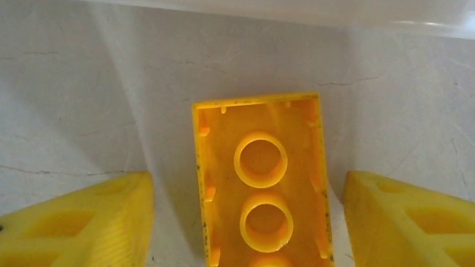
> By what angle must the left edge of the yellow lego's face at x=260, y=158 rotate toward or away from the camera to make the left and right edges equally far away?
turn it toward the camera by 3°
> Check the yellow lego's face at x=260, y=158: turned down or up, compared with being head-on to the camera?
down
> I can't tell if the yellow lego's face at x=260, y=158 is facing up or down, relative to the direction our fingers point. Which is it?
up
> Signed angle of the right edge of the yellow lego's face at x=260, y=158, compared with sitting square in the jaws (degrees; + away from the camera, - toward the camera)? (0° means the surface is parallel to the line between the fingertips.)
-5
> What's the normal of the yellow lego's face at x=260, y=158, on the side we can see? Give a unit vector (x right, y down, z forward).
[-0.11, 0.15, -0.98]
